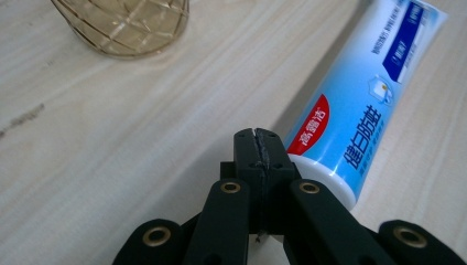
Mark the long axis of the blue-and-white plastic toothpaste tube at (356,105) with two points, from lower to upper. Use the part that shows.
(310,188) and (414,0)
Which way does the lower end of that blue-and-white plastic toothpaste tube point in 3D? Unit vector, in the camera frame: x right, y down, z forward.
[-0.57, 0.74, -0.36]
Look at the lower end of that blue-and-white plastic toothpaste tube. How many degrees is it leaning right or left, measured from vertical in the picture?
29 deg left
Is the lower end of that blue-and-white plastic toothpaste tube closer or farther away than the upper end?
Closer
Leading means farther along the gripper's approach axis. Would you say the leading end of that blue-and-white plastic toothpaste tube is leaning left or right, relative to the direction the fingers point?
Right
